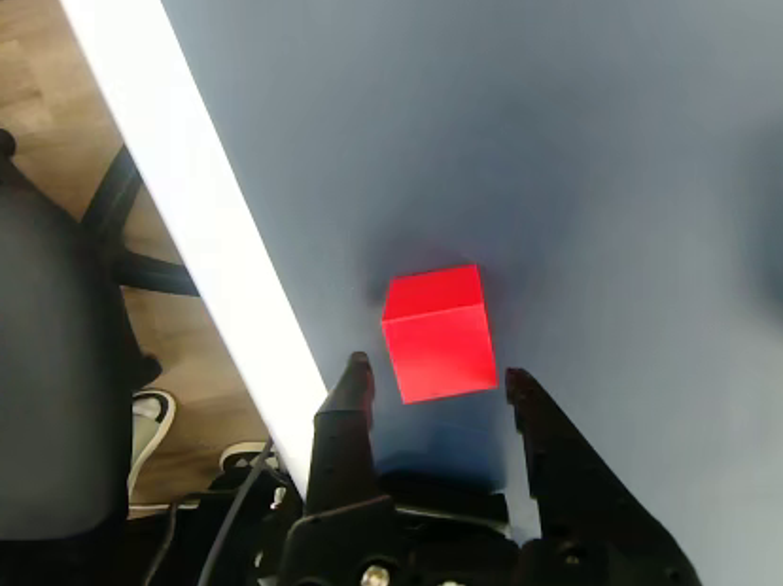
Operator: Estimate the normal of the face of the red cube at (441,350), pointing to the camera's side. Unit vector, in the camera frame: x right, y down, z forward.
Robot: [-0.08, 0.22, -0.97]
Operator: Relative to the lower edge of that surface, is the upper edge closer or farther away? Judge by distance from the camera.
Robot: closer
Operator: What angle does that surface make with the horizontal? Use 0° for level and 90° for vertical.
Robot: 5 degrees
